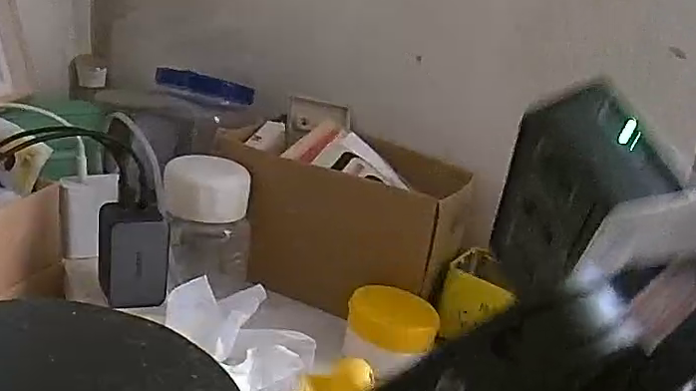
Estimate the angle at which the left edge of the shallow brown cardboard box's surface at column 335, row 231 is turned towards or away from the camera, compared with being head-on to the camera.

18 degrees away

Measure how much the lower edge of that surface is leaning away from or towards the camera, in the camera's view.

16 degrees away

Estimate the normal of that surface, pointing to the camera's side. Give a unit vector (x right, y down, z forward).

x=-0.28, y=0.22, z=-0.94

